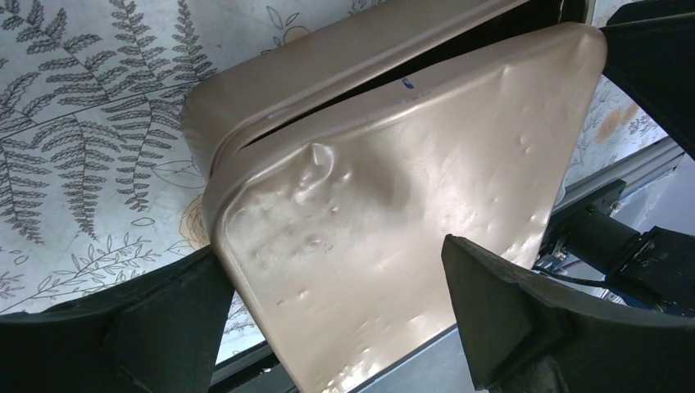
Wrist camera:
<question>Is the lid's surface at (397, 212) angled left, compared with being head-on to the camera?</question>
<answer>No</answer>
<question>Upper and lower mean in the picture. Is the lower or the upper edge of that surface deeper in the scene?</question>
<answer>The lower edge</answer>
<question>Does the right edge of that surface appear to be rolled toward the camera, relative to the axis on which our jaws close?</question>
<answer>No</answer>
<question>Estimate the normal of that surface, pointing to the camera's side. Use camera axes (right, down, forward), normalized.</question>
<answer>x=0.49, y=0.48, z=-0.73</answer>
